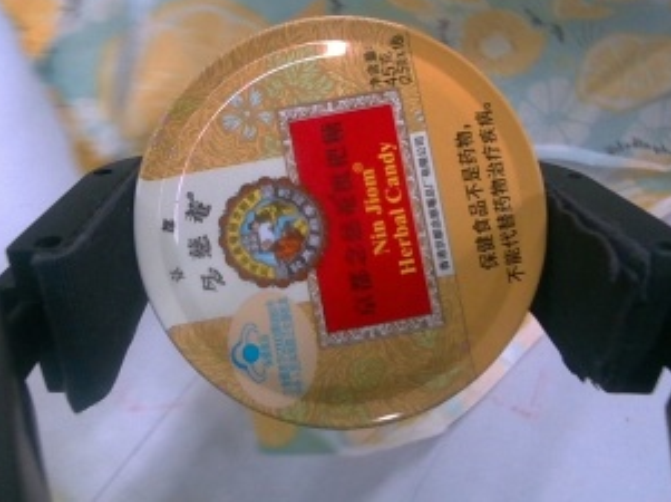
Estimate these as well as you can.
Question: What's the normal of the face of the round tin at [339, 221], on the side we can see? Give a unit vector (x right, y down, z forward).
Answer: [0.06, -0.01, -1.00]

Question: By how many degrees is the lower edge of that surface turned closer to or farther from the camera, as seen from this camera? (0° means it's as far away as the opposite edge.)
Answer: 4 degrees closer to the camera.

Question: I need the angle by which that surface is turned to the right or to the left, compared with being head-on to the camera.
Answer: 4 degrees to the right.

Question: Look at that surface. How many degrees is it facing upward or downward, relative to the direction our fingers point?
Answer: 20 degrees upward.

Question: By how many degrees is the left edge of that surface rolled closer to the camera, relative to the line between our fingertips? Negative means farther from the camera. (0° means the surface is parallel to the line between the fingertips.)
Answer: -1

